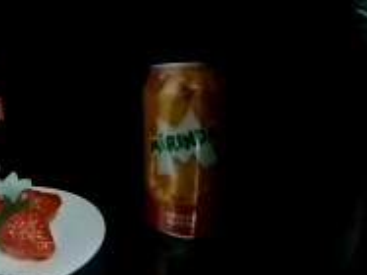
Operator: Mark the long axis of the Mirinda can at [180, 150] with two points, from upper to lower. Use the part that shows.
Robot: [180, 64] and [174, 235]
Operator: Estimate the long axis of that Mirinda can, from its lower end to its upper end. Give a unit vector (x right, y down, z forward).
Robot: x=0.02, y=-0.98, z=-0.21
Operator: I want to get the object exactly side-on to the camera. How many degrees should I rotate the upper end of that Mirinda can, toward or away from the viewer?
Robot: Turn it away from the viewer by 16 degrees
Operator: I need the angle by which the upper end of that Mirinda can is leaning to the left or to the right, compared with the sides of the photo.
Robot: Right by 2 degrees
